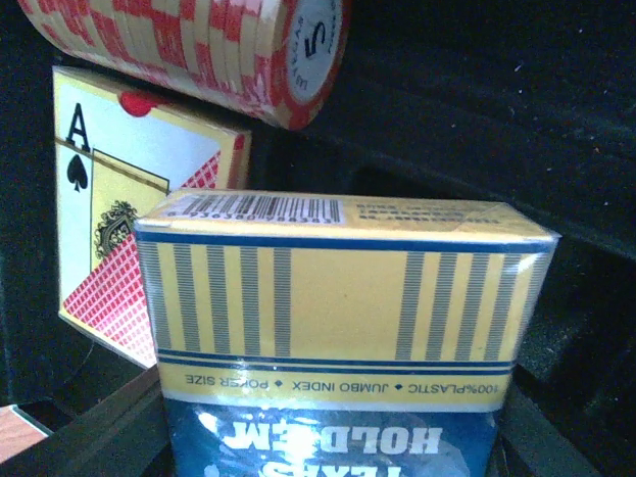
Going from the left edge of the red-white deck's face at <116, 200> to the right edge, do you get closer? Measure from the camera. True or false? True
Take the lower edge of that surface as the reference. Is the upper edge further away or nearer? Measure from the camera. Nearer
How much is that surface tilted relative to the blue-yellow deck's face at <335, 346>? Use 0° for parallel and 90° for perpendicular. 22 degrees
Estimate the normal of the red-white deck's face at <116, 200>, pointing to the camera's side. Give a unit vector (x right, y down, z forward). x=-0.38, y=0.31, z=-0.87
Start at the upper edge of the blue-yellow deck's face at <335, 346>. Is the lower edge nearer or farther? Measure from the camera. Farther
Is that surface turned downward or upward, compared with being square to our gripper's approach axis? Up
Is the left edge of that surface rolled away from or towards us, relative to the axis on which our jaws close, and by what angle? Towards by 2 degrees
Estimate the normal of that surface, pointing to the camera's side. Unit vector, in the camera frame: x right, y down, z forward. x=-0.01, y=0.32, z=-0.95
